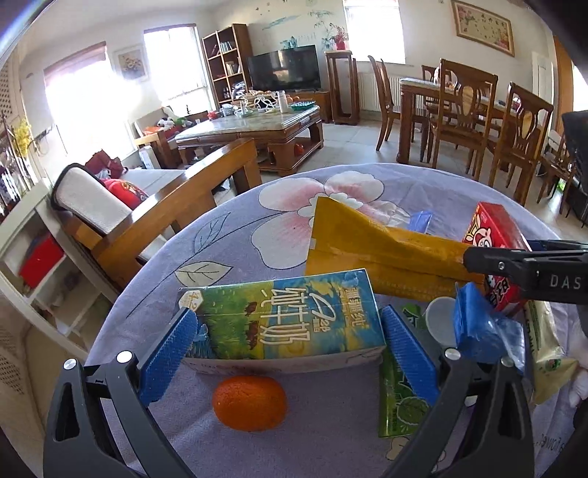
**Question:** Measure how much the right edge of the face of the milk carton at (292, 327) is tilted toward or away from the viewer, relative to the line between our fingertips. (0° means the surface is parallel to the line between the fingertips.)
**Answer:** Toward the viewer by 8 degrees.

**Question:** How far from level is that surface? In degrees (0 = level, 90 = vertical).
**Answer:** 4 degrees.

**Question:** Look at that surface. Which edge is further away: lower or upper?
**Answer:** The upper edge.

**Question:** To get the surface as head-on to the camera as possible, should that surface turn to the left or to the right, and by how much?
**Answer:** Turn it to the right by 7 degrees.

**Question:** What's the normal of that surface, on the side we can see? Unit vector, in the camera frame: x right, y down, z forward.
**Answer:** [-0.11, -0.65, -0.75]

